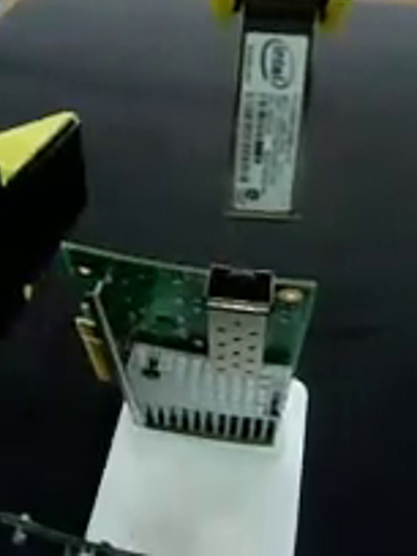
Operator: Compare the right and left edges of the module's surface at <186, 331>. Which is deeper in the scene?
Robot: Left
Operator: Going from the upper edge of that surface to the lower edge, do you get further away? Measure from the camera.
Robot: Yes
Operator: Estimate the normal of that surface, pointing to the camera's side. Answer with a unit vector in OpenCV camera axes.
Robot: (-0.19, 0.74, -0.64)
